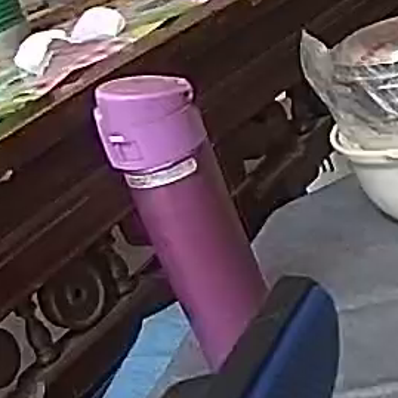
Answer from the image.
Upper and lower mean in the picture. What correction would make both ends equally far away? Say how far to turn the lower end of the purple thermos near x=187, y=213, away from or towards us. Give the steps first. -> Ends: lower x=251, y=352; upper x=131, y=71
Axis, upper to lower (right, down, forward): x=0.36, y=0.86, z=0.36
Result: Turn it towards us by 22°.
